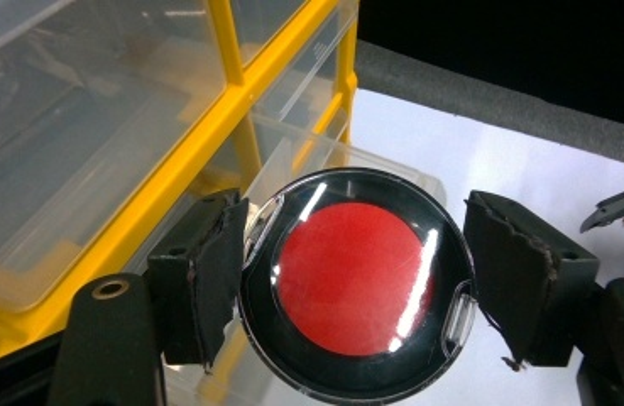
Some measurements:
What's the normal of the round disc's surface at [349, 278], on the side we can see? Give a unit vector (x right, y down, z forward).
(0.00, -0.41, -0.91)

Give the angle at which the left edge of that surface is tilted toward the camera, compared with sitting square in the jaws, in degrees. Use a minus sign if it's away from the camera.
1

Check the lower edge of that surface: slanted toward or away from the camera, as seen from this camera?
toward

